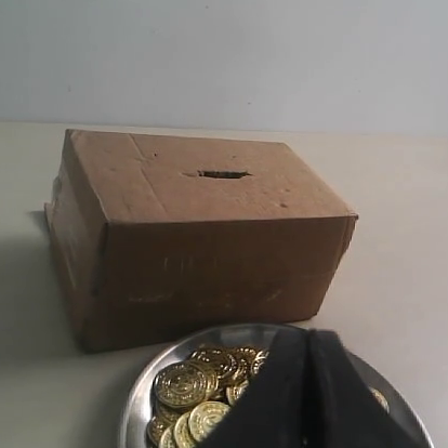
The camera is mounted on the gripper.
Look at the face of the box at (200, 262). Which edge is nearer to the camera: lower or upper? upper
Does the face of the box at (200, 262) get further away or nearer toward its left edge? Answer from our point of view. nearer
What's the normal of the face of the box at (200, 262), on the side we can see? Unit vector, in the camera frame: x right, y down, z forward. [0.38, 0.54, -0.75]
